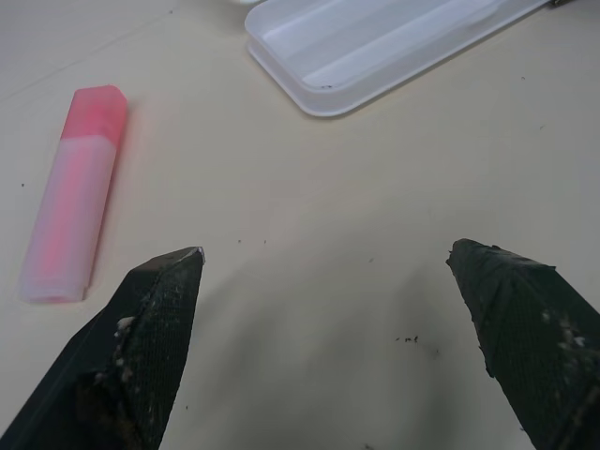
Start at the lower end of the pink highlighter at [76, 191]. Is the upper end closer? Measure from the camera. no
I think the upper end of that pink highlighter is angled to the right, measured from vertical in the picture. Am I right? yes
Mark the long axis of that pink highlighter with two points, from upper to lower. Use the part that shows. [103, 82] and [50, 303]
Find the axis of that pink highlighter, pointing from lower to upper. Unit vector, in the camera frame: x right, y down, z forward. x=-0.05, y=-0.90, z=0.43
